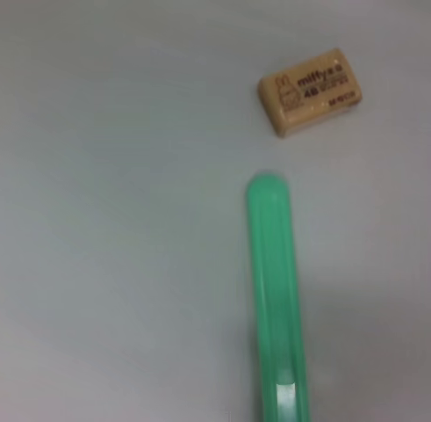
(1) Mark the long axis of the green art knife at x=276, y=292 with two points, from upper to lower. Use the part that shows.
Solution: x=267, y=173 and x=287, y=421
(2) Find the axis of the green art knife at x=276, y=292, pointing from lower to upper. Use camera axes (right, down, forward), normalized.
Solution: [-0.05, -0.96, 0.26]
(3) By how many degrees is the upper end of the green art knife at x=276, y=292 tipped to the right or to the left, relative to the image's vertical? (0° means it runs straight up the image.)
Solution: Left by 5°
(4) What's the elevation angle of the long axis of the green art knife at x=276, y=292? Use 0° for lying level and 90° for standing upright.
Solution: 4°
